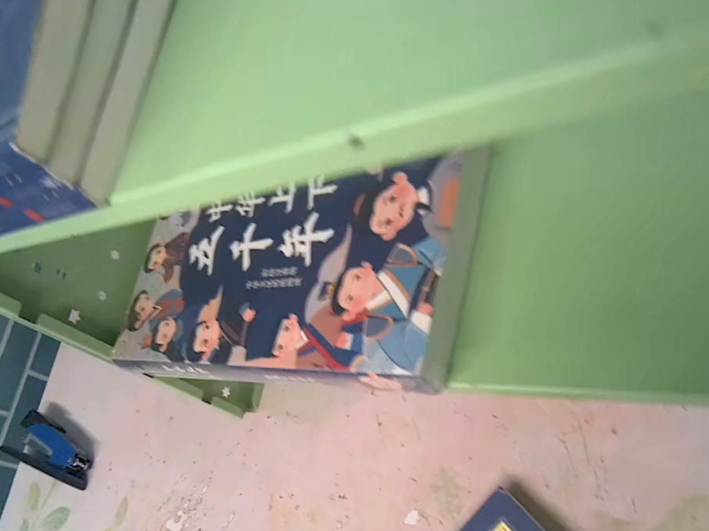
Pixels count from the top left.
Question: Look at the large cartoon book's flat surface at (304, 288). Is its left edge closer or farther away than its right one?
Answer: farther away

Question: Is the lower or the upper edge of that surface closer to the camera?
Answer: the lower edge

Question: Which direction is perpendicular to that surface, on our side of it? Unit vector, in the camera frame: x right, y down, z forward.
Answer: [-0.51, -0.49, -0.71]

